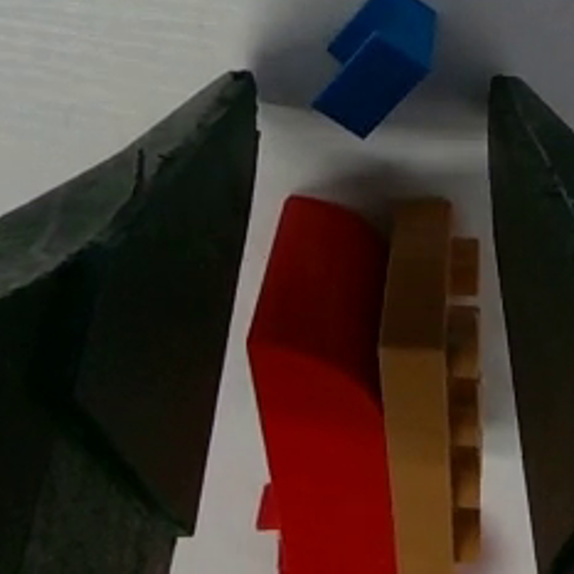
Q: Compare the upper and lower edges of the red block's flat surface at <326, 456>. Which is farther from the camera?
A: Lower.
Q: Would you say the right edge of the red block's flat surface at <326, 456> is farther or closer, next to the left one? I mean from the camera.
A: Closer.
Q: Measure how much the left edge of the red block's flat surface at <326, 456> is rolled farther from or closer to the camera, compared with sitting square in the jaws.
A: Farther by 2 deg.
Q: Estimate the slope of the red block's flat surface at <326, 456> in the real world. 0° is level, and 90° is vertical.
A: 1 deg.
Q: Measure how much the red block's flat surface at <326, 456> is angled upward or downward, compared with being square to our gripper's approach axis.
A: Up by 21 deg.
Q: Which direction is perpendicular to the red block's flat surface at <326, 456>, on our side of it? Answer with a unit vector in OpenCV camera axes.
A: (-0.14, 0.73, -0.67)
